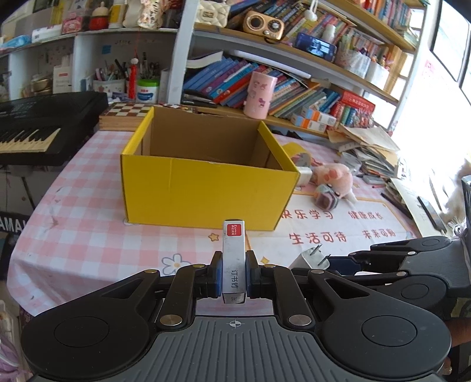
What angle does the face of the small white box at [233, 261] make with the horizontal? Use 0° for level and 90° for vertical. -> 17°
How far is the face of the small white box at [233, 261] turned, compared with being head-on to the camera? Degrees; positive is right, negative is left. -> -1
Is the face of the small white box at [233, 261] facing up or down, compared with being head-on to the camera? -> up
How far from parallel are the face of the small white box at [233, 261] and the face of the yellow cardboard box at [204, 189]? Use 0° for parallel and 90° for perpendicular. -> 83°
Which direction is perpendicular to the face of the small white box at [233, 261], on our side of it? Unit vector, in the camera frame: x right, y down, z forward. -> [-0.02, -0.69, -0.72]
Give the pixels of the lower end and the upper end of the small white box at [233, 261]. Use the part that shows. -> [233, 303] and [233, 219]
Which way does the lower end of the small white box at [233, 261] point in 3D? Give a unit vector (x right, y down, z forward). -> [0.00, 0.72, -0.69]
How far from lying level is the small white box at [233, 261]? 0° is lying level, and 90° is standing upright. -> 10°
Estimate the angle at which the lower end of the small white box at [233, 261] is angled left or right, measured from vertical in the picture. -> 0°
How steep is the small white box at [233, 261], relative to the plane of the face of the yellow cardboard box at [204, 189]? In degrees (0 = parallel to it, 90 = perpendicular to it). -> 78°
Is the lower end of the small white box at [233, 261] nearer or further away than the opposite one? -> nearer
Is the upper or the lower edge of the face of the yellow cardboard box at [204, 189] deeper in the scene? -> the lower edge
